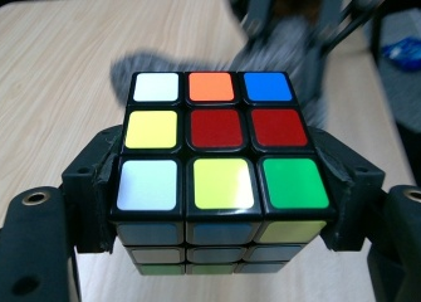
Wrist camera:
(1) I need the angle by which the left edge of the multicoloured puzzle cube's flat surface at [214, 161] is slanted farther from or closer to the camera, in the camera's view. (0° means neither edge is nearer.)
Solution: closer by 5 degrees
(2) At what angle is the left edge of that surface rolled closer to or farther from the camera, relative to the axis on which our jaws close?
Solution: 0 degrees
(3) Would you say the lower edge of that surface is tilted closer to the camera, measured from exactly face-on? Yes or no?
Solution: yes
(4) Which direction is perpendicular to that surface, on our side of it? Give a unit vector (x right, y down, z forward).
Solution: (0.06, -0.54, -0.84)
